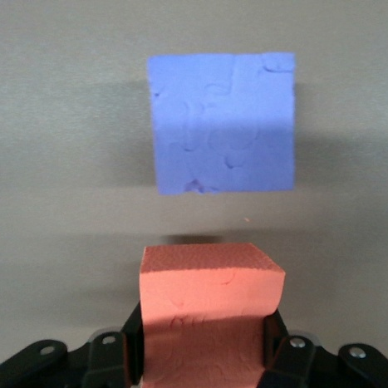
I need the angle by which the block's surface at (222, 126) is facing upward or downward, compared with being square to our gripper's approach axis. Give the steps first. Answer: Normal (right, down, forward): (-0.03, 0.17, -0.98)
Fingers: (0.11, -0.06, 0.99)
Result: Down by 6 degrees
